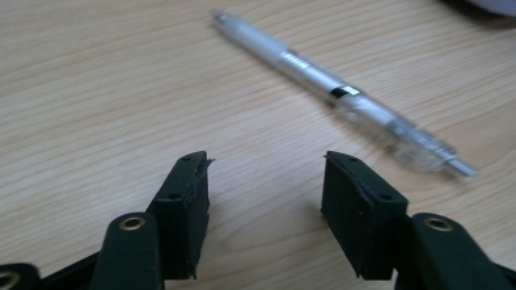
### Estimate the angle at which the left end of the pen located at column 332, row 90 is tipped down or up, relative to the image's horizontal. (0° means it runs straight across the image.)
34° up

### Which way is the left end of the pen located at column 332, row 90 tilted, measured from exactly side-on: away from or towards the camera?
Away

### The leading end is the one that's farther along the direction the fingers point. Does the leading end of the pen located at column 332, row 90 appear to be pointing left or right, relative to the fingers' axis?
Left

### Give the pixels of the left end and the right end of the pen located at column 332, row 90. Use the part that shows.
column 213, row 11 and column 468, row 181

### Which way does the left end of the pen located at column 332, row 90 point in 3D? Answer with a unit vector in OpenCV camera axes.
[-0.74, -0.61, 0.30]

